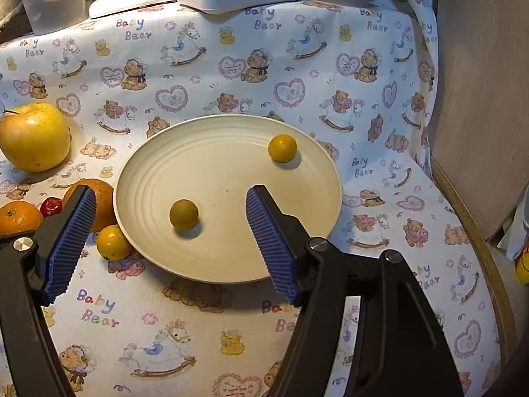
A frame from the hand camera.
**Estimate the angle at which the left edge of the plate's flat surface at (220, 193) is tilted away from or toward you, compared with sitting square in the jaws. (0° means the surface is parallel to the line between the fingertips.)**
8 deg away from me

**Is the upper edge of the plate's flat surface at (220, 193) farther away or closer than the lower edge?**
farther away

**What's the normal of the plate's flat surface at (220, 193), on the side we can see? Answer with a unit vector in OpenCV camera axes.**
x=0.09, y=-0.64, z=-0.76

